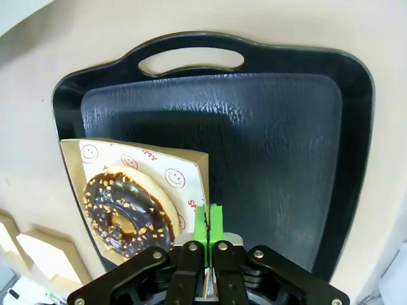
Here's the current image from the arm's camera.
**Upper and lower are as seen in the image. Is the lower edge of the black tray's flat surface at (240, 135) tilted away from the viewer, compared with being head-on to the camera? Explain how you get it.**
Normal (right, down, forward): (-0.19, 0.35, -0.92)
Result: Yes

